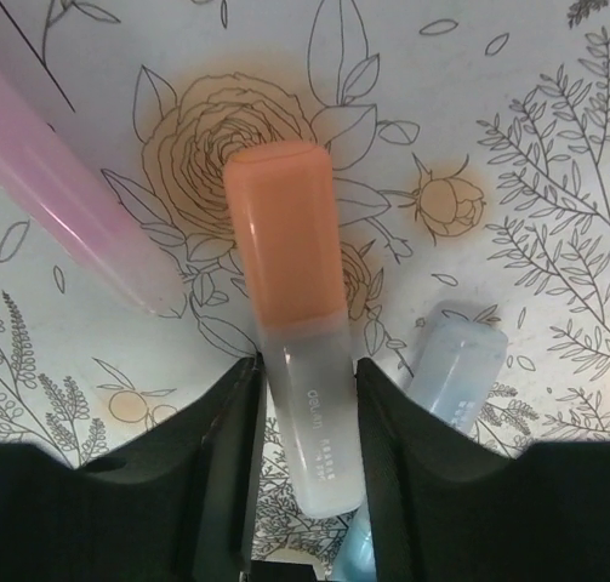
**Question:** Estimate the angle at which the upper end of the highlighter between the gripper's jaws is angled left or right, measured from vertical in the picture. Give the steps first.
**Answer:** Ends: upper (277, 142); lower (331, 516)
Result: left by 8 degrees

